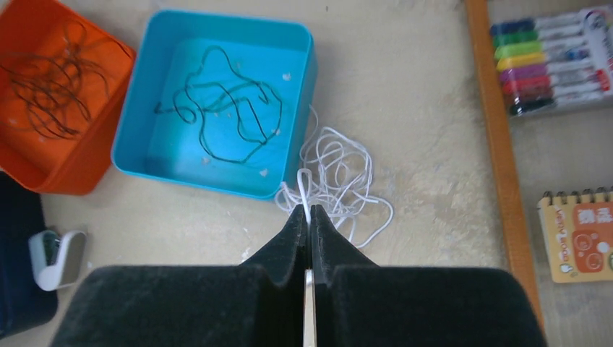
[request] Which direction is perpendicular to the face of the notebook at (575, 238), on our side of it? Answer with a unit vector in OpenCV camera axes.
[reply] [-0.12, -0.14, -0.98]
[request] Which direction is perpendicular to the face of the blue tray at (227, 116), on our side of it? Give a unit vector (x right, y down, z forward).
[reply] [-0.11, -0.14, -0.98]
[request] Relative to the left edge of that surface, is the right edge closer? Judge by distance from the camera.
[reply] Yep
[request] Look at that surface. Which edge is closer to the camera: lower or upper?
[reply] Lower
